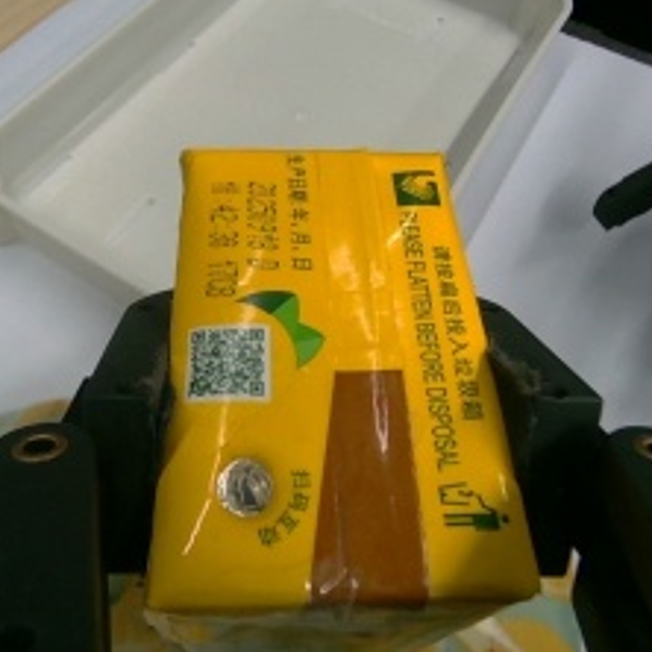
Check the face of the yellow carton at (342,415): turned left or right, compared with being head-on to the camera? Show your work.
Normal (right, down, forward): (0.15, -0.54, -0.83)
Result: right

